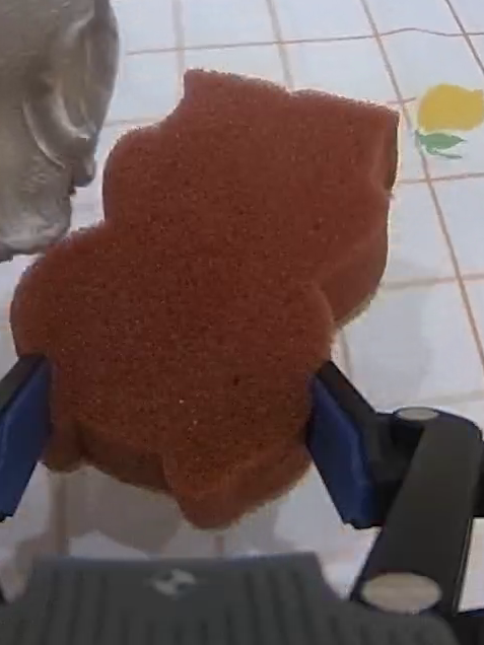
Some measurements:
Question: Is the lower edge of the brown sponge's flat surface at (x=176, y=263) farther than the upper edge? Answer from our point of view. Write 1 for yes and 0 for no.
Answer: 0

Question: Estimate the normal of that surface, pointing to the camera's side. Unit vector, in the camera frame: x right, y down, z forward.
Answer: x=-0.01, y=-0.52, z=-0.85

